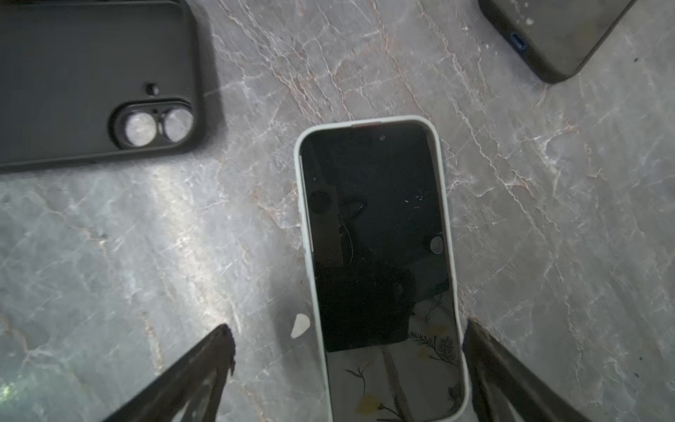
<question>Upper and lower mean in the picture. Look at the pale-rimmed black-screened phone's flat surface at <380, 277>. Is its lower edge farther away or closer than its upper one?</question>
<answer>Farther away.</answer>
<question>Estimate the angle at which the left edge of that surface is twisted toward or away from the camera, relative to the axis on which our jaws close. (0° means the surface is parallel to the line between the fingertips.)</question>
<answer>6° toward.</answer>
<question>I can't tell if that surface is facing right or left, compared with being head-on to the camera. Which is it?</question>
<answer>Right.</answer>
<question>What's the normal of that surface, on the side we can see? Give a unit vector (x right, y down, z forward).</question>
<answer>[0.08, 0.07, -0.99]</answer>
